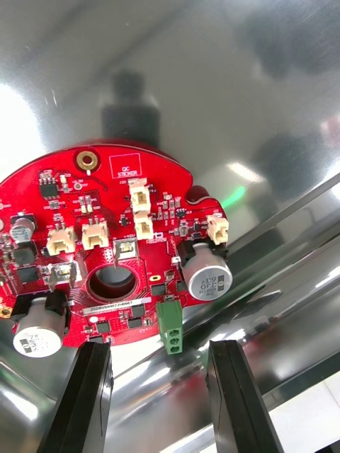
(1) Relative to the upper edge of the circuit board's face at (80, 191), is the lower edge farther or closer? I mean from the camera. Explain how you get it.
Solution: Normal (right, down, forward): x=0.19, y=0.50, z=-0.84
Result: Farther.
